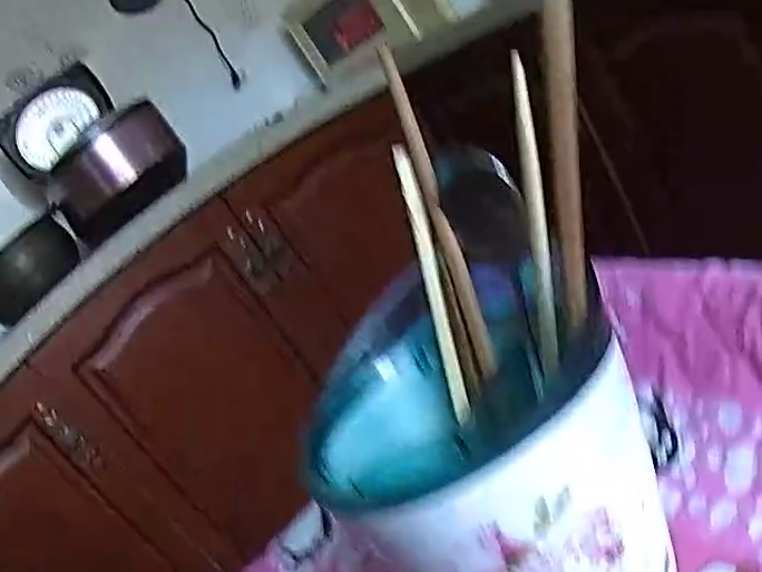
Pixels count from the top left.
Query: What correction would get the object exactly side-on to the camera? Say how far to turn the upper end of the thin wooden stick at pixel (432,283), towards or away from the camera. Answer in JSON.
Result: {"turn": "towards", "degrees": 3}
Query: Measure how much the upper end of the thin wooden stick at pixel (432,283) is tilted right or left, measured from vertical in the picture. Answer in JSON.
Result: {"direction": "left", "degrees": 13}
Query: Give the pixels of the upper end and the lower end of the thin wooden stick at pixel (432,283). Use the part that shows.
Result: (400,143) and (465,424)
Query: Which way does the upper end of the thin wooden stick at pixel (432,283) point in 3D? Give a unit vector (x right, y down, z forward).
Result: x=-0.24, y=-0.97, z=0.07
